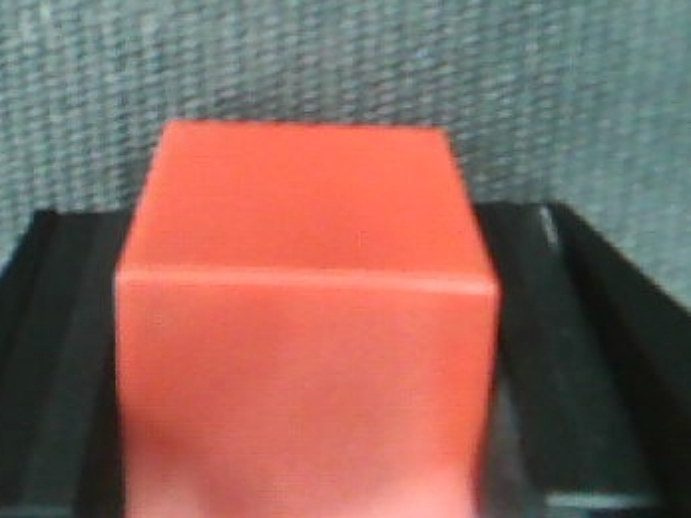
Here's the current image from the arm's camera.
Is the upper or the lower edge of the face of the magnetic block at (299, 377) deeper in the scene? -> the lower edge
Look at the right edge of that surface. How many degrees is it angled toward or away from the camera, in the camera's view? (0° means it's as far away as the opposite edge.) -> 2 degrees away from the camera
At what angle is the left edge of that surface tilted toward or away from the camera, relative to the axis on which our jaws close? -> 1 degree toward the camera
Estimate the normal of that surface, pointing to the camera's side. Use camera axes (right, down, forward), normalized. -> (0.08, 0.51, -0.86)
